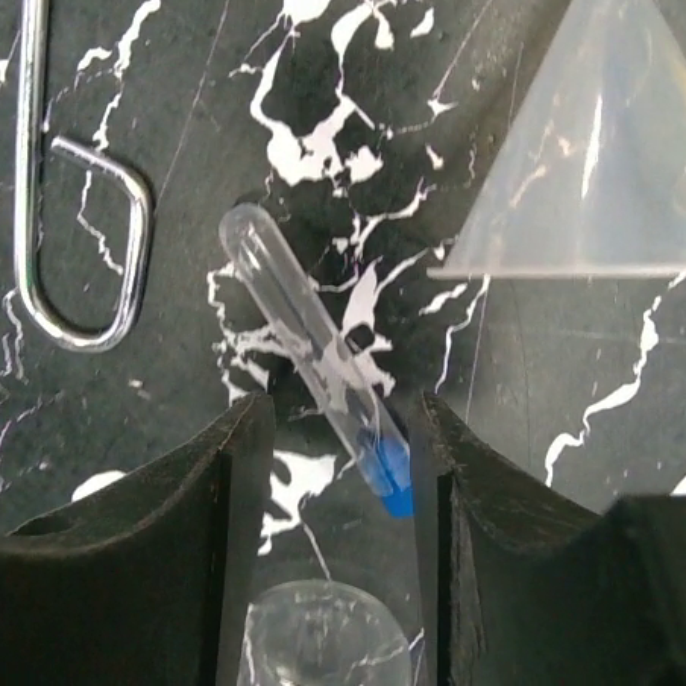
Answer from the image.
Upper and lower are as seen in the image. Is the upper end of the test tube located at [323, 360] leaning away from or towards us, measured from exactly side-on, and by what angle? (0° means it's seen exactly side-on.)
towards us by 25°
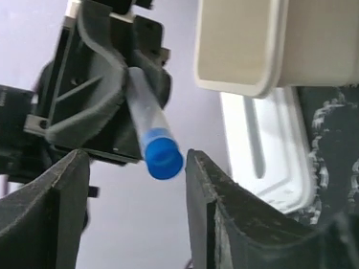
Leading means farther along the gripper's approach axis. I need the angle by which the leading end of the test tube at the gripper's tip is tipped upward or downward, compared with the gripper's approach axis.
downward by 21°
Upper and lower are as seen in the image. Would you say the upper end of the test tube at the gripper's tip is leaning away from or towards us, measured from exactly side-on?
away from us
